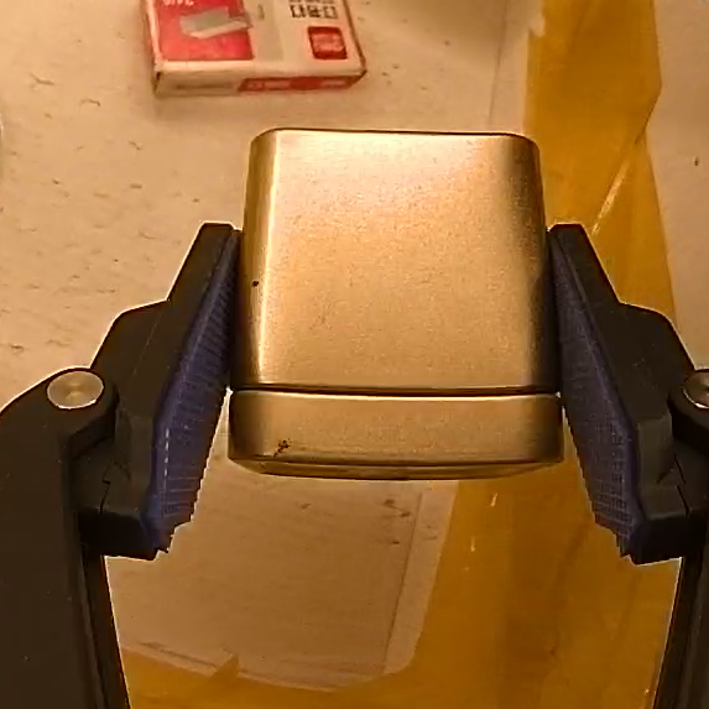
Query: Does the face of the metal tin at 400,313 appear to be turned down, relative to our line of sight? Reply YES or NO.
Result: NO
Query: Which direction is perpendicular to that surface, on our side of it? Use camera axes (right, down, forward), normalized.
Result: (-0.02, -0.12, -0.99)
